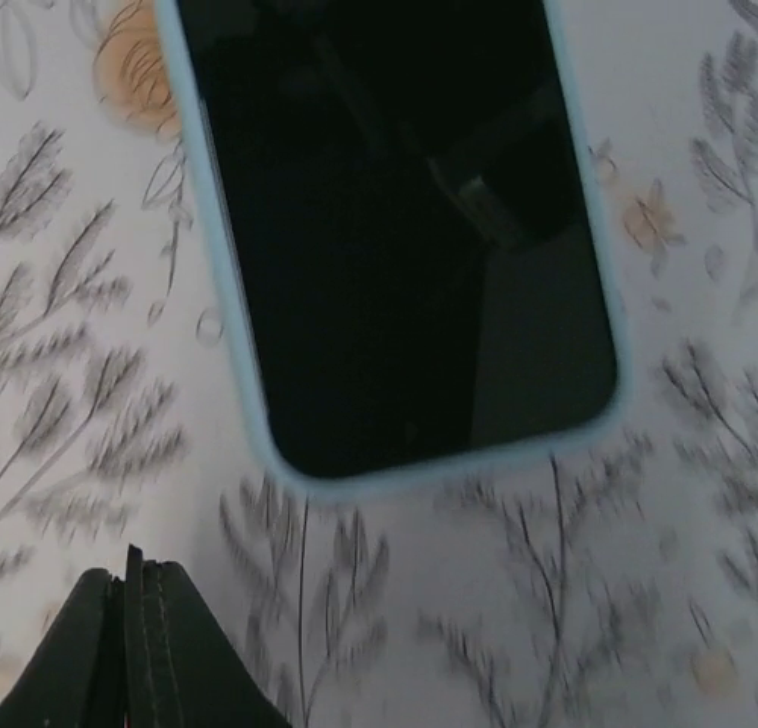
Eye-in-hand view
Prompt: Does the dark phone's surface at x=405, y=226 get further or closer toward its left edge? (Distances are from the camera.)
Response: Closer.

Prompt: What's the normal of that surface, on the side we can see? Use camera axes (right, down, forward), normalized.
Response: (0.40, 0.00, -0.92)

